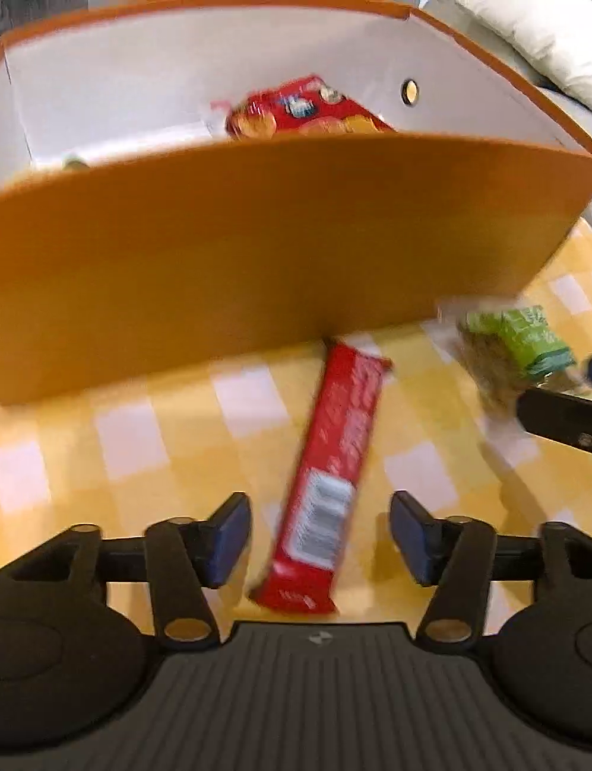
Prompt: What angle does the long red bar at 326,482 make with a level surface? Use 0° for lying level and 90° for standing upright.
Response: 0 degrees

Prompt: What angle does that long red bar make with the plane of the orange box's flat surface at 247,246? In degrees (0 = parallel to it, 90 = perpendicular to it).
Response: 57 degrees

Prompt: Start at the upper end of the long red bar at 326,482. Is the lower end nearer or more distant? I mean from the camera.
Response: nearer

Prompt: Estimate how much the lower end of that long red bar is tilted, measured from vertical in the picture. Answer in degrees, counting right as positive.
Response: -15

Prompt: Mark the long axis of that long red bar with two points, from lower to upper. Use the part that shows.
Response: 288,615 and 361,348

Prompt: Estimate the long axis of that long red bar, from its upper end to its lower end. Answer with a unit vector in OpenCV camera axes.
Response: (-0.28, 0.84, -0.46)

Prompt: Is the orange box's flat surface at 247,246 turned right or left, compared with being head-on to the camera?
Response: right

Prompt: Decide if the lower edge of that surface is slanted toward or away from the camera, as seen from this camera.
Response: away

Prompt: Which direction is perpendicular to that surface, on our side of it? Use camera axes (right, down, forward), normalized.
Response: (0.29, 0.86, -0.42)

